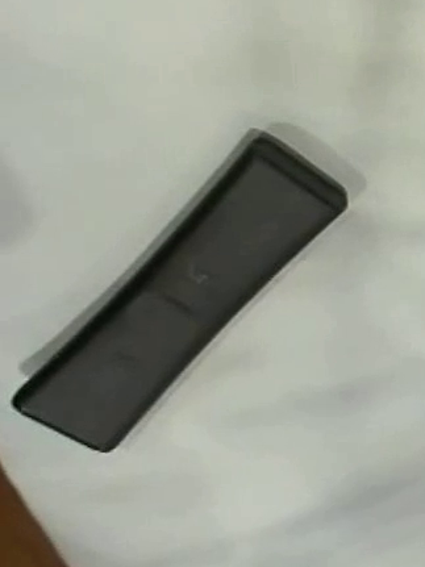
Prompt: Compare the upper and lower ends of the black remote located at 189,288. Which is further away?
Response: The lower end

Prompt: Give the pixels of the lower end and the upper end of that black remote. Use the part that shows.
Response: 61,433 and 303,158

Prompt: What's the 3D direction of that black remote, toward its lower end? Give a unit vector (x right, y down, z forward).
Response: x=-0.51, y=0.69, z=0.51

